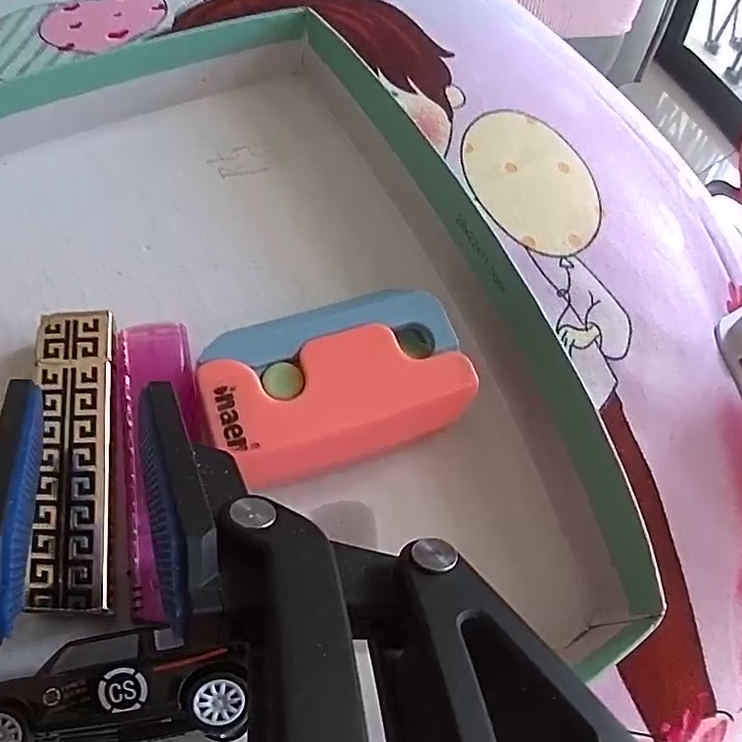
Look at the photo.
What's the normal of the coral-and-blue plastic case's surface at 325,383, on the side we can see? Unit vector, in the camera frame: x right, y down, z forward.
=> x=0.24, y=-0.42, z=-0.88
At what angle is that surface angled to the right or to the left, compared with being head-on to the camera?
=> 11 deg right
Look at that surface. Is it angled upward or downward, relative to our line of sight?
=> up
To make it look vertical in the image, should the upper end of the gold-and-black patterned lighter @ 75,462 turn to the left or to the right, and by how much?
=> turn it 2 deg left
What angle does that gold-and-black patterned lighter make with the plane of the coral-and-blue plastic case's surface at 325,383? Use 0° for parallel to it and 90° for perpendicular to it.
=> 2 deg
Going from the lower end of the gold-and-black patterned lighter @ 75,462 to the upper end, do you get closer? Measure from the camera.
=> no
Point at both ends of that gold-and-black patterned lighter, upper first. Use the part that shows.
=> 80,310 and 71,613
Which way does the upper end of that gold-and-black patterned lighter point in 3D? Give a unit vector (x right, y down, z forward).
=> x=-0.20, y=-0.92, z=0.35
